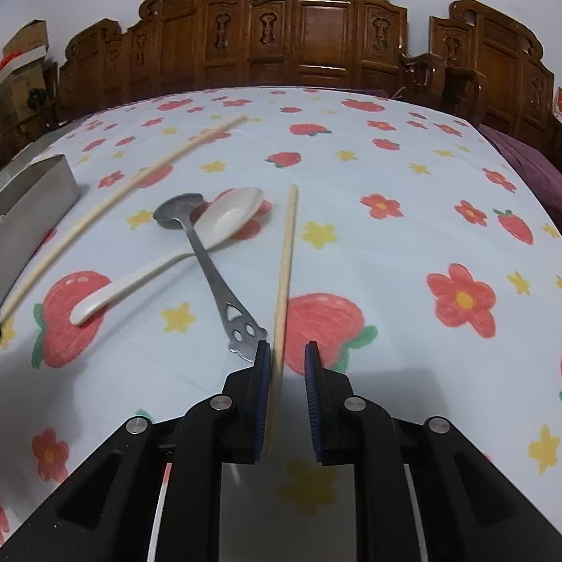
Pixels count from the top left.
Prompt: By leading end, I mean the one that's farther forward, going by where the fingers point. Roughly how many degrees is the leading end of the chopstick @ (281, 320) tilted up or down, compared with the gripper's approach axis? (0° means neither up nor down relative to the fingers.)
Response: Up by 37°.

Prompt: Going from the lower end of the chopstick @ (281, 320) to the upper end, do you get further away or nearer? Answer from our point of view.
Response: Further away.

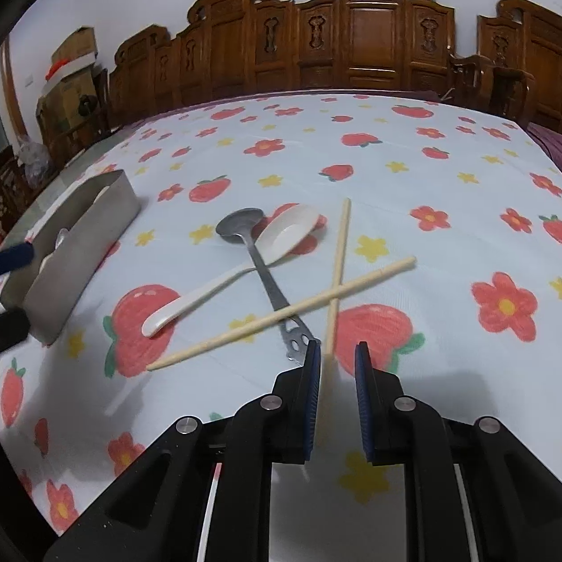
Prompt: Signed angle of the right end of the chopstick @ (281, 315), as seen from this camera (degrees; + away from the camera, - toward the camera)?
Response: 1

